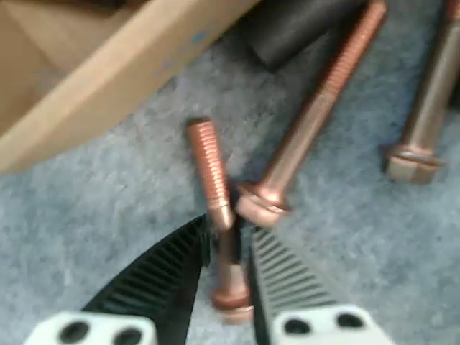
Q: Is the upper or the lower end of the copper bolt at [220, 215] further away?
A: the lower end
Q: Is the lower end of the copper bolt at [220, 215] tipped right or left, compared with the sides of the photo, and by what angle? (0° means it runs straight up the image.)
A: right by 10 degrees
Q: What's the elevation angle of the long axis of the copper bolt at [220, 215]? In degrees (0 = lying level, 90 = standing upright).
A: 1 degree
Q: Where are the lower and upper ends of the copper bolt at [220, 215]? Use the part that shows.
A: [239, 321] and [202, 118]
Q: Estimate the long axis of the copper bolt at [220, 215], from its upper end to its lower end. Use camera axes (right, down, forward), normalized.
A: (0.16, 0.95, 0.28)
